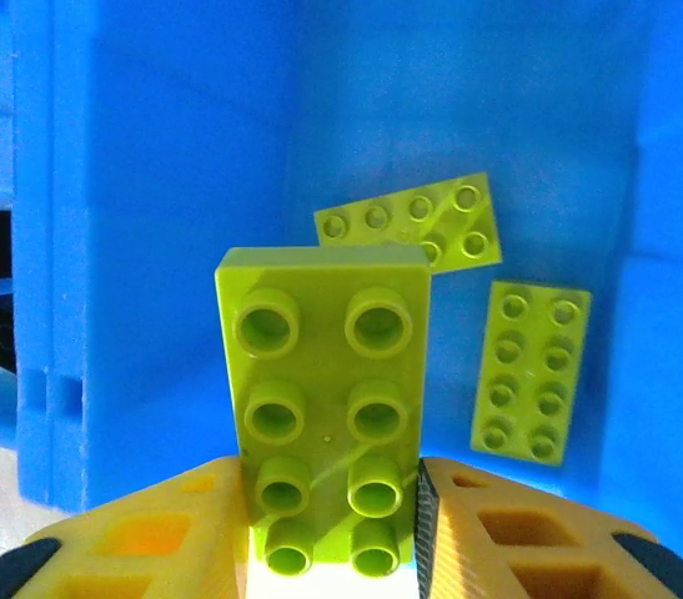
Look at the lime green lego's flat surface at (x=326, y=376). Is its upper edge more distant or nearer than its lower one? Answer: Nearer
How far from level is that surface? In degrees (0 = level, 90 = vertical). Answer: 20 degrees
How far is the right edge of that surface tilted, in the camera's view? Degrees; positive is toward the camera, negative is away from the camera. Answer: 3
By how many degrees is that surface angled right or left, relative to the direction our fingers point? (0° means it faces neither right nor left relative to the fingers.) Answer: Left by 2 degrees
